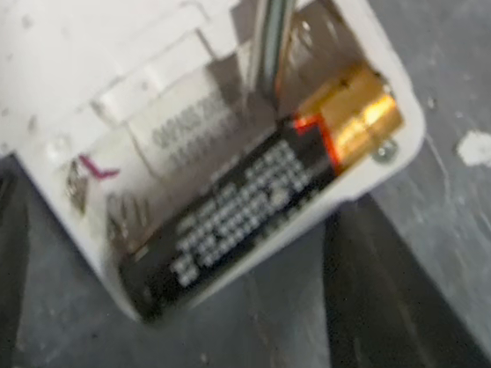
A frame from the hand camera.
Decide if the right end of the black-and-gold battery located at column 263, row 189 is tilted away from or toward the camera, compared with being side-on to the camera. toward the camera
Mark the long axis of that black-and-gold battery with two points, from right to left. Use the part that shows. column 385, row 84 and column 131, row 302
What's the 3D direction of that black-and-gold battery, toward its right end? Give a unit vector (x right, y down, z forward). x=0.79, y=-0.59, z=-0.17
